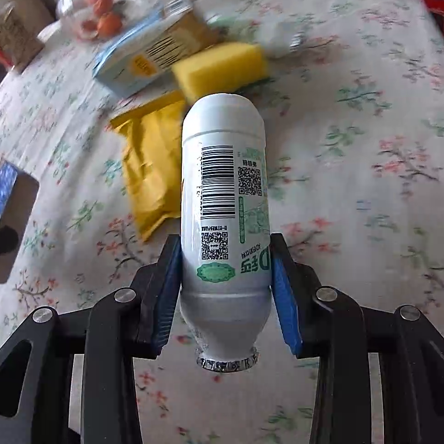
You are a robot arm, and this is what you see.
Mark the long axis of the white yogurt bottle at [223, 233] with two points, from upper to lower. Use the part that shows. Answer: [221, 93] and [227, 371]
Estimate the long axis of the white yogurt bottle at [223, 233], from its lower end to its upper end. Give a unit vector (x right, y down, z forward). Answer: (-0.02, -0.99, 0.10)
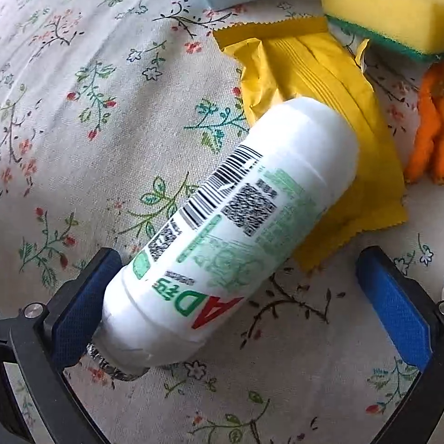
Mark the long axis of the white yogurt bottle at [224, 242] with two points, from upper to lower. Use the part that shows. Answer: [338, 113] and [105, 363]
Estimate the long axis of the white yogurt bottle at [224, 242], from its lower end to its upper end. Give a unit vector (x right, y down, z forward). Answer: (0.67, -0.74, -0.05)
